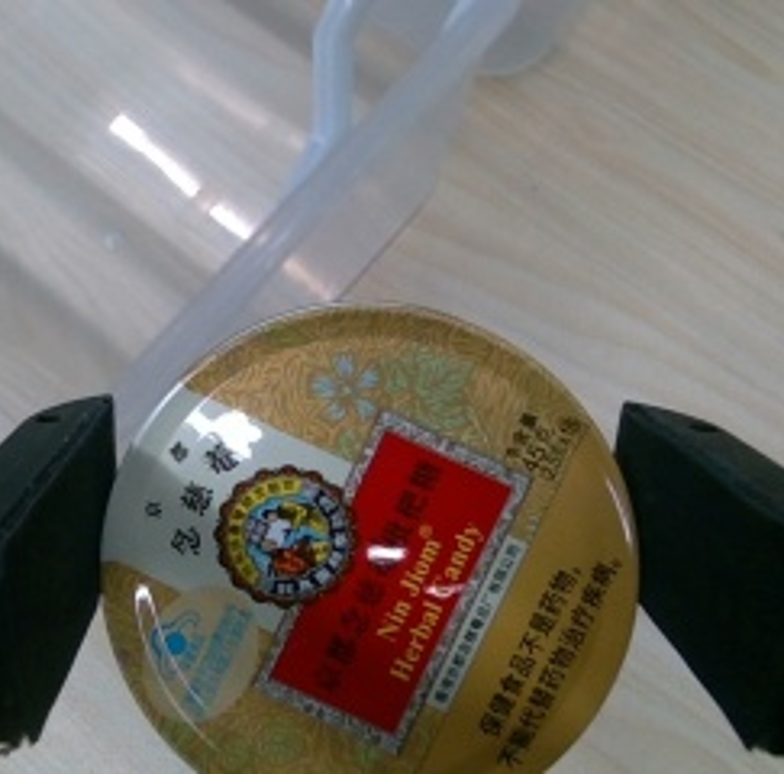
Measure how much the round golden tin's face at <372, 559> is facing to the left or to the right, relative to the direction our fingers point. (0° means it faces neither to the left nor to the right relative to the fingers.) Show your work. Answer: Normal (right, down, forward): x=0.10, y=-0.02, z=-0.99
Fingers: x=-0.14, y=-0.31, z=0.94
Result: to the left by 3 degrees
